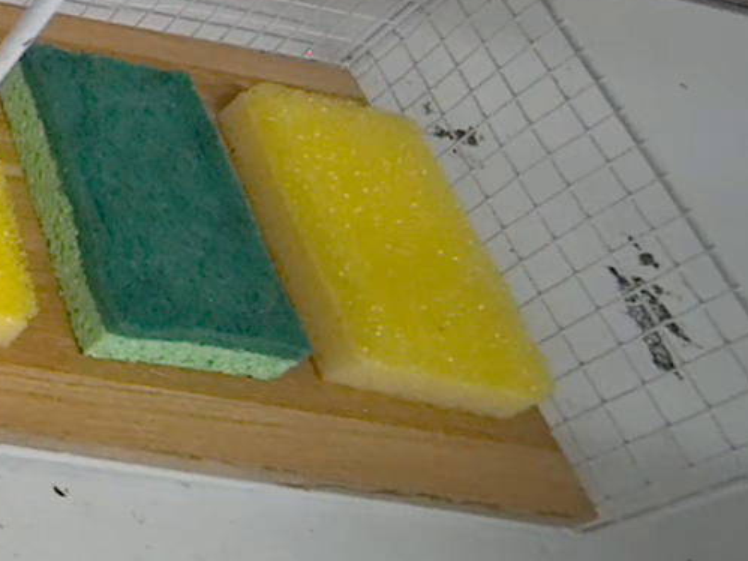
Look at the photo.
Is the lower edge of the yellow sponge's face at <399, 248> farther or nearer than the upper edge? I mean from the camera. nearer
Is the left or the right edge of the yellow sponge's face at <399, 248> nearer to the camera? left
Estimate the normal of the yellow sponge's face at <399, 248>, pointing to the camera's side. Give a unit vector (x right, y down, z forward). [0.63, -0.56, -0.54]
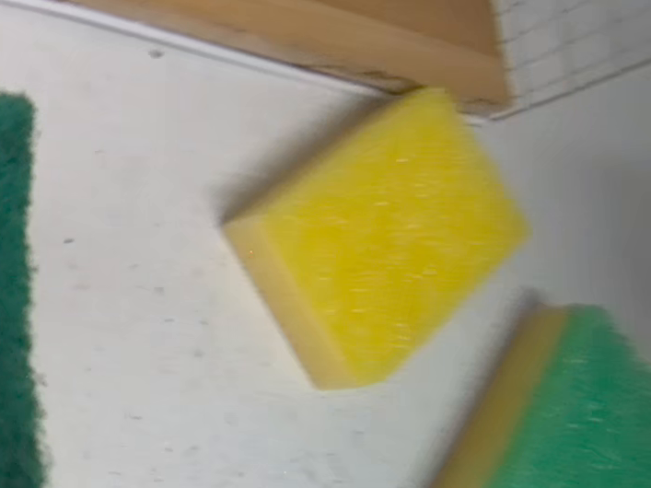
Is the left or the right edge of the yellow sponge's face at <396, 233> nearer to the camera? left
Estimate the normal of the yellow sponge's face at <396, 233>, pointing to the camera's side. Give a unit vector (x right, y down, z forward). [0.80, -0.25, -0.54]
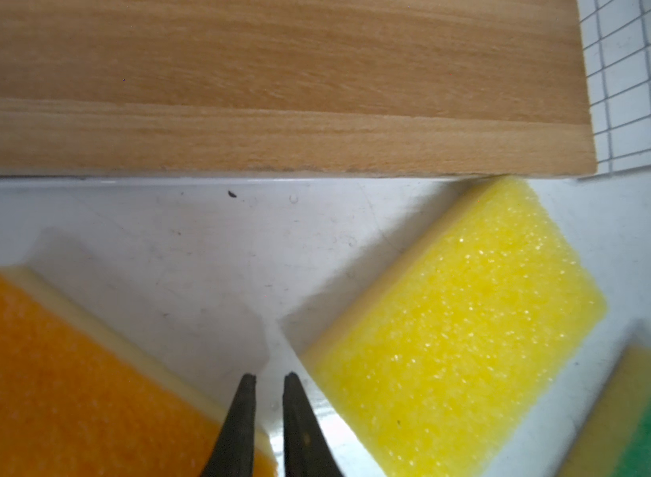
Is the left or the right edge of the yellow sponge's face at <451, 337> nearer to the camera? left
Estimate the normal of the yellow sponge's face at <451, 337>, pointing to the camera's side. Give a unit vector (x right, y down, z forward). [0.35, -0.04, -0.94]
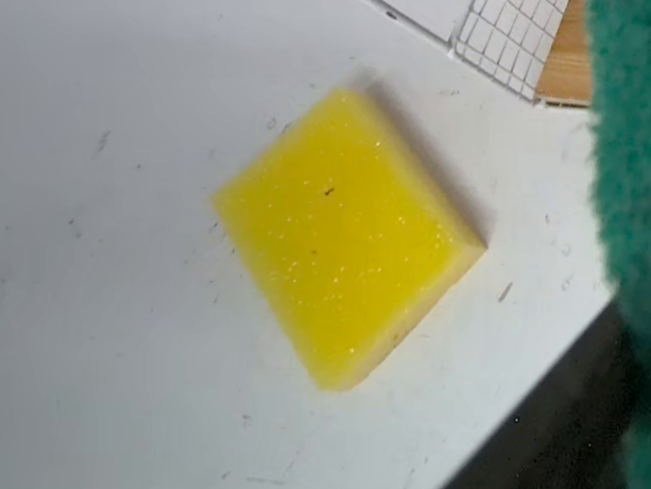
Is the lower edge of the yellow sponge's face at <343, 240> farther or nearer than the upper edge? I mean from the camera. nearer
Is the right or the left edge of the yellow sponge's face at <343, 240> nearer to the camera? right
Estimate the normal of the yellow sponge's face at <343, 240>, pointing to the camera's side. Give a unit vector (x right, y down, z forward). [-0.61, -0.20, -0.77]
